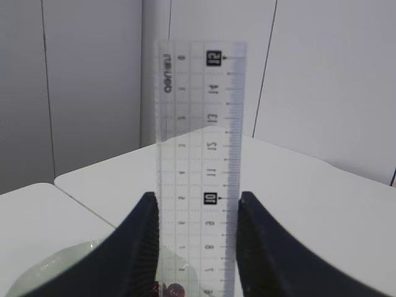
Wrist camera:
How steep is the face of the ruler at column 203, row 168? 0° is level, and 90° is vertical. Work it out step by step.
Normal (right, down, forward): [-0.02, 0.25, -0.97]
Up: [0.07, -0.92, -0.38]
Result: 82°

